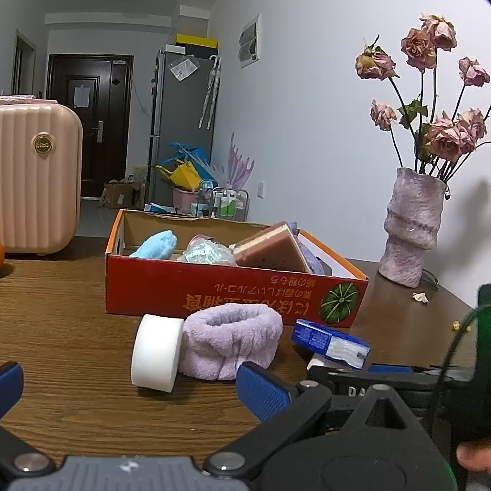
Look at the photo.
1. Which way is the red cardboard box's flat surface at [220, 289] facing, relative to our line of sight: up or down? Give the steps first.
Normal (right, down, forward): x=0.26, y=0.37, z=-0.89
Result: down
